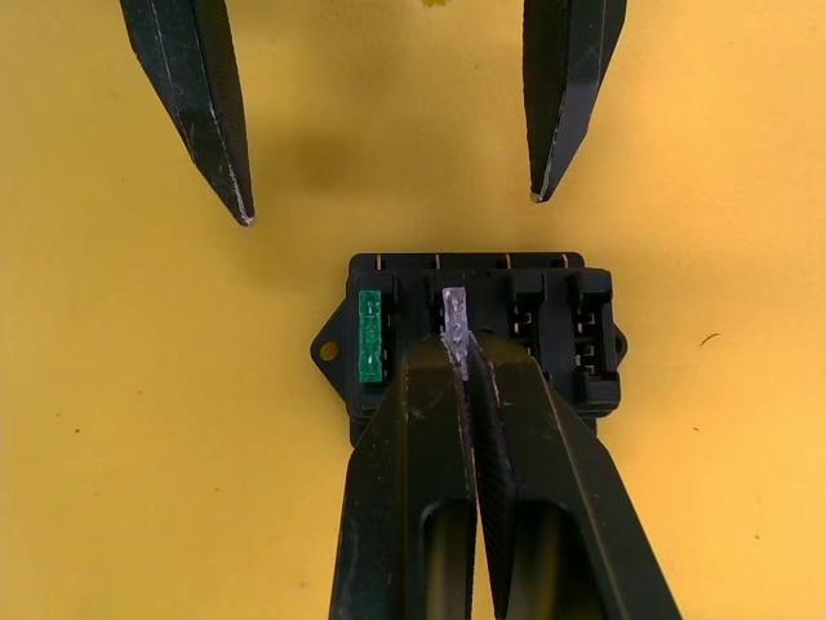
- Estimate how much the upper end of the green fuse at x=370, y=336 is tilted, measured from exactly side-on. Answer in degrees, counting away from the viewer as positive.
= 9
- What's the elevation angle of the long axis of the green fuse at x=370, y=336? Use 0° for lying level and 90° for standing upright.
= 3°
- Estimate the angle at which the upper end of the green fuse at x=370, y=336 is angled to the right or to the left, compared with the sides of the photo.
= 0°
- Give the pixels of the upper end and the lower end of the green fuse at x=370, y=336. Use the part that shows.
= x=370, y=291 and x=370, y=382
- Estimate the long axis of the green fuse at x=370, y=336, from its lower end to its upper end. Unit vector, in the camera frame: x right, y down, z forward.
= x=-0.03, y=-0.98, z=0.20
